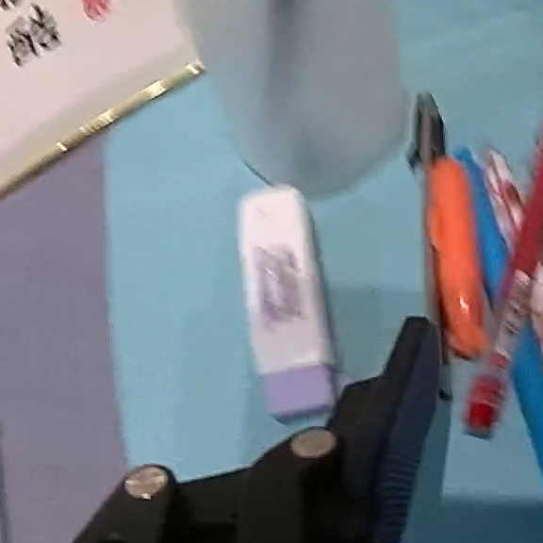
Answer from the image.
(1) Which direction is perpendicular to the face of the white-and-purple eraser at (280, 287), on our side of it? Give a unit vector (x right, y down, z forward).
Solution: (-0.31, -0.45, -0.84)
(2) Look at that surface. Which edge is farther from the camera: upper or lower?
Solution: The upper edge
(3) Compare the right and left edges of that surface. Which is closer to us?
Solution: The right edge
